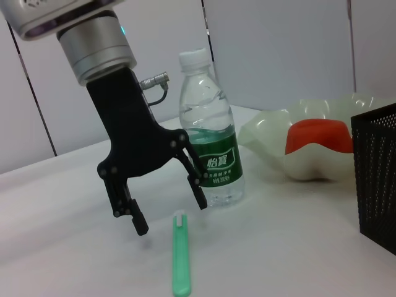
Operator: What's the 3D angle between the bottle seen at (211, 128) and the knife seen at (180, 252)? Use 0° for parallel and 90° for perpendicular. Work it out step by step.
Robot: Ends: upper (187, 51); lower (234, 203)
Axis, lower to upper (right, down, forward): x=-0.30, y=-0.94, z=-0.17
Other ends: upper (179, 210); lower (181, 296)
Other axis, lower to upper: x=-0.06, y=-0.38, z=0.92
Result: 77 degrees
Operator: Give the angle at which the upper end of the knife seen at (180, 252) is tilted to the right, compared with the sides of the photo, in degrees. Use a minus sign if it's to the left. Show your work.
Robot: Ends: upper (179, 210); lower (181, 296)
Result: -2
